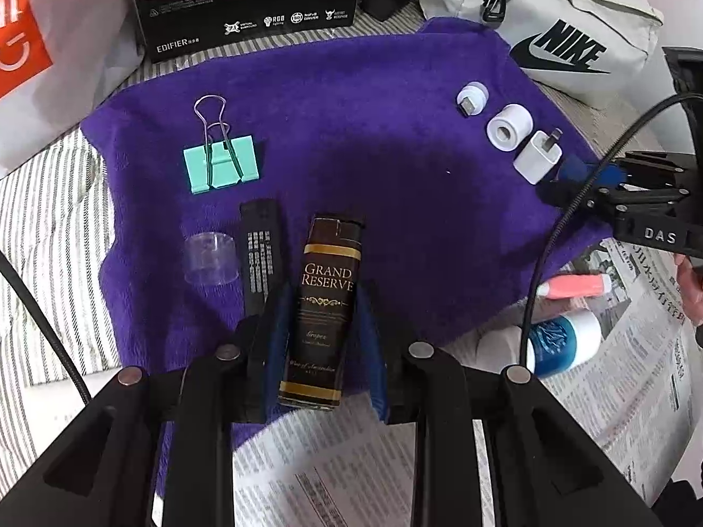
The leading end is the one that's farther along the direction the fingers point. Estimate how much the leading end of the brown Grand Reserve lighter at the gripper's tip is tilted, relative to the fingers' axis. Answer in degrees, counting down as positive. -48
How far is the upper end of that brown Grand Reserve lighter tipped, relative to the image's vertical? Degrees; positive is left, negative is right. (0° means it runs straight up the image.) -8
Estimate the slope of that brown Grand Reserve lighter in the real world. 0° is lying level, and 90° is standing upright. 3°
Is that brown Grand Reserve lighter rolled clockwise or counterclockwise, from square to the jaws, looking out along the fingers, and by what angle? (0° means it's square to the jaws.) 11° clockwise
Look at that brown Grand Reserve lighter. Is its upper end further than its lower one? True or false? true
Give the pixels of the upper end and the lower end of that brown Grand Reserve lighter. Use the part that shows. (335,215) and (307,408)
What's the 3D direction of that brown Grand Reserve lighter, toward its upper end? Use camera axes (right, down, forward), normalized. (0.11, -0.95, 0.29)
